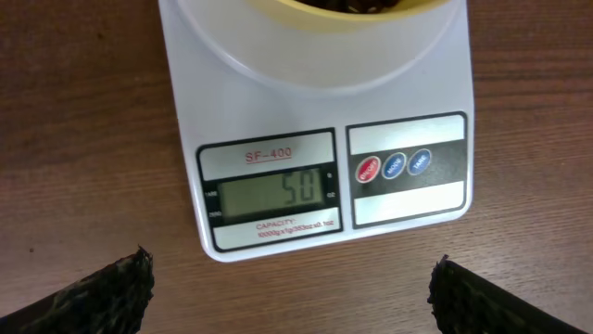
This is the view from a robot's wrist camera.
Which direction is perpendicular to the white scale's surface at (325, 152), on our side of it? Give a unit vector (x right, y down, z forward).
[0.15, 0.18, -0.97]

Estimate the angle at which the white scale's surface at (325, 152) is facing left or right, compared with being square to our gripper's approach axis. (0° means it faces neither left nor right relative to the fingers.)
Right by 9°.

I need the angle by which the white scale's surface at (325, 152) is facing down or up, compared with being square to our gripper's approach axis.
Up by 16°.

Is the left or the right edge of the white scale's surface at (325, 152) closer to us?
The left edge.

